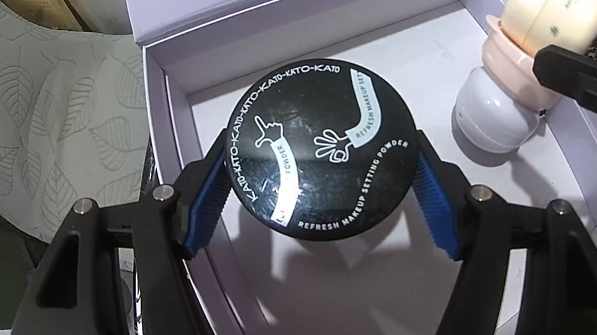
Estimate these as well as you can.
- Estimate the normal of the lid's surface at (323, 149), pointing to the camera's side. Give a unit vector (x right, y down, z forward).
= [-0.05, -0.17, -0.98]
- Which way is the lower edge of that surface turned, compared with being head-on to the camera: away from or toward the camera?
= Toward the camera.
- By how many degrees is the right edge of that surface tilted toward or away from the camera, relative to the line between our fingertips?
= 1 deg away from the camera.
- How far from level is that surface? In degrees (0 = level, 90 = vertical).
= 0 deg.
